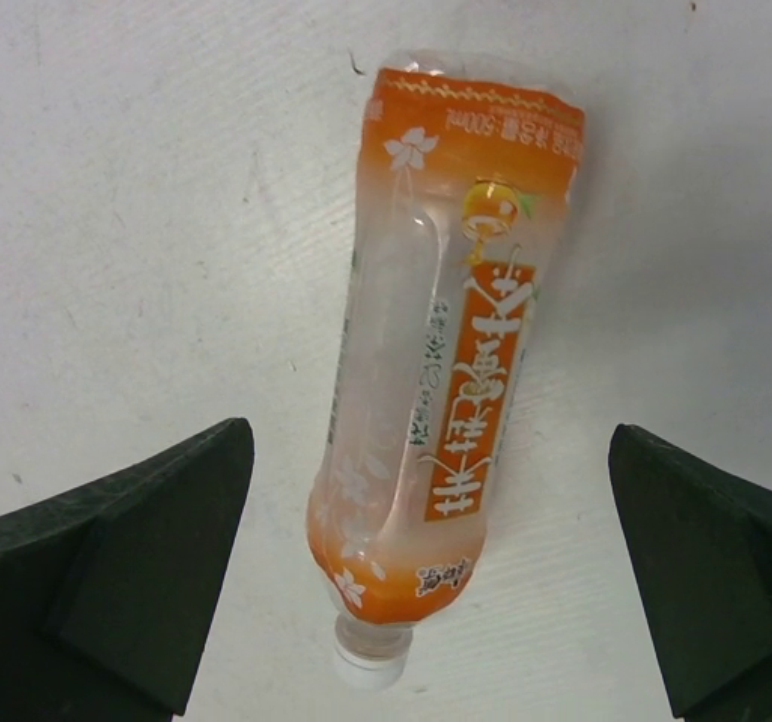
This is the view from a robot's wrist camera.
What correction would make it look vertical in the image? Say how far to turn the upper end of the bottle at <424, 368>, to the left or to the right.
turn it 12 deg left
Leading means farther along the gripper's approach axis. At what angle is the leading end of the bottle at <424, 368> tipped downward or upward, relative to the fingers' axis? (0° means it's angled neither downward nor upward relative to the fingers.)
58 deg up
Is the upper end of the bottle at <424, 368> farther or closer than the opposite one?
closer
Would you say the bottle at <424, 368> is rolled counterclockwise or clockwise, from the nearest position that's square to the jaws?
CW
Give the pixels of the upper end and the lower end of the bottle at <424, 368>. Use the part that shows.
<488, 57> and <360, 687>
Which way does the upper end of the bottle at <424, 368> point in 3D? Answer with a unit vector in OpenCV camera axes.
(0.17, -0.93, -0.32)
